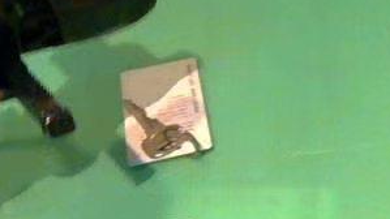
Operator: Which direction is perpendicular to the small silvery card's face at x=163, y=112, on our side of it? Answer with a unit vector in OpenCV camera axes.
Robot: (-0.22, -0.65, -0.73)
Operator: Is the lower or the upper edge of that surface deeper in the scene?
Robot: the upper edge
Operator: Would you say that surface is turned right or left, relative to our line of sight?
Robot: left
